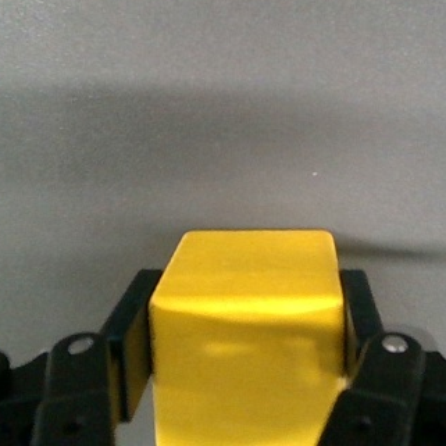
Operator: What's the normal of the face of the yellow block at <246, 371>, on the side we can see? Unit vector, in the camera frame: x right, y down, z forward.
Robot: (-0.08, 0.32, -0.94)
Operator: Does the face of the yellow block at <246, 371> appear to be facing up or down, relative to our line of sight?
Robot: Down
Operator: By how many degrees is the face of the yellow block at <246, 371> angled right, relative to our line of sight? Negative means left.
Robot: -2
